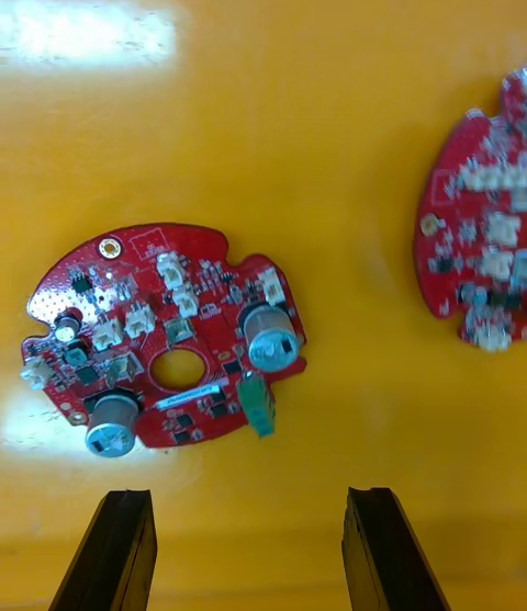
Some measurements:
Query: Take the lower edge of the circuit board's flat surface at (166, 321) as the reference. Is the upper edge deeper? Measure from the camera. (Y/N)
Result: N
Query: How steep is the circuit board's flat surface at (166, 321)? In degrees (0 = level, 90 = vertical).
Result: 7 degrees
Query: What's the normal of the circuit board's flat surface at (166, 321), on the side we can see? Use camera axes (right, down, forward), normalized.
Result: [0.14, 0.48, -0.87]
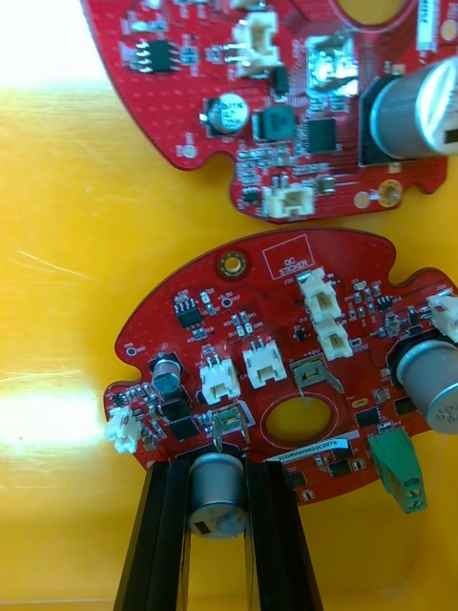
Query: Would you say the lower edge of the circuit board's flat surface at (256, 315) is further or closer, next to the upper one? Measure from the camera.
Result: further
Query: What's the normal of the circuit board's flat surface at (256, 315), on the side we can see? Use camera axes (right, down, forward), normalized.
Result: [0.07, 0.35, -0.93]
